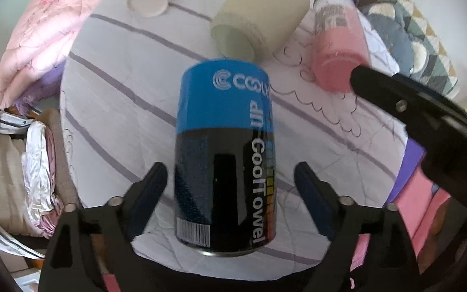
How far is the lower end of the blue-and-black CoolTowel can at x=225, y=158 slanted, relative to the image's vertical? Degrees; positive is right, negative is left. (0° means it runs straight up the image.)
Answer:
0
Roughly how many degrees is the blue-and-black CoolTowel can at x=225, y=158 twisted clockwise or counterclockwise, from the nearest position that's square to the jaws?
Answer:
Counterclockwise by 1°.
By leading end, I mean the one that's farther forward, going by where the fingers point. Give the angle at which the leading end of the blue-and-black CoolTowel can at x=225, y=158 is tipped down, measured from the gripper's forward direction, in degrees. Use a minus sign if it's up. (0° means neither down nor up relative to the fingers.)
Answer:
-56
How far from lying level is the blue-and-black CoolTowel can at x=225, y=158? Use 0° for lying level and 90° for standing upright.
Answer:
2°.
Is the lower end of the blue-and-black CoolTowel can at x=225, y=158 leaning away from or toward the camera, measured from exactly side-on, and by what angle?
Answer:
Toward by 6°.
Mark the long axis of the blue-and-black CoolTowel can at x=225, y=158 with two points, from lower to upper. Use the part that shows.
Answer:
x=226, y=255 and x=225, y=60
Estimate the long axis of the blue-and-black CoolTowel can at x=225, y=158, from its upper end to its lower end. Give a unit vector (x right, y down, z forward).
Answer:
(0.01, 0.99, -0.15)
